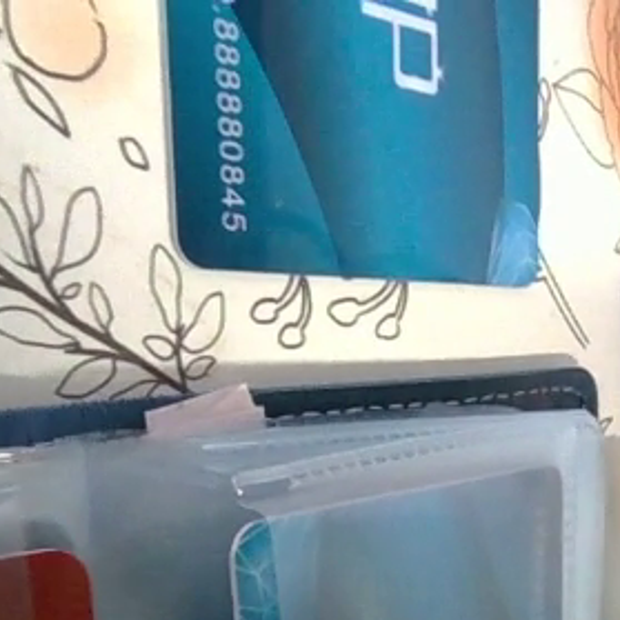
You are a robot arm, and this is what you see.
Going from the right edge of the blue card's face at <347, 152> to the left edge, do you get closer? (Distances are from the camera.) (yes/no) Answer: Yes
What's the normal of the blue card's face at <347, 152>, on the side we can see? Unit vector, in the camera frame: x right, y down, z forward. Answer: x=0.60, y=-0.06, z=-0.79
